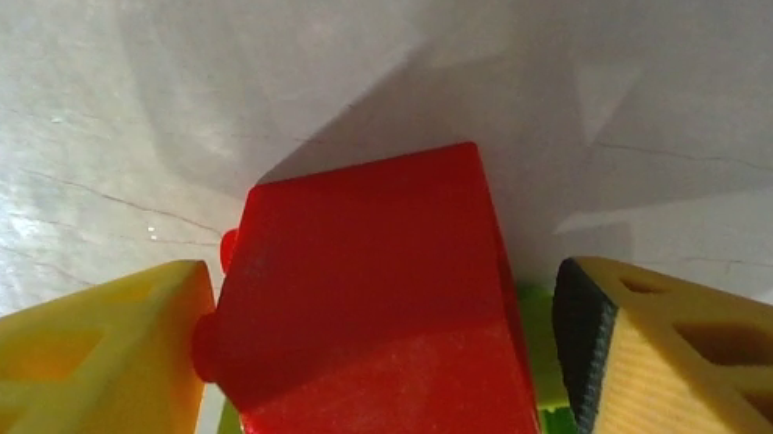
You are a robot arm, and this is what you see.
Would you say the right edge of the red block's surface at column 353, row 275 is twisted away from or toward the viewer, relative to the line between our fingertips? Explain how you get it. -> Normal (right, down, forward): (-0.24, -0.68, -0.69)
Line between the fingertips: (1.00, -0.01, 0.00)
Result: Toward
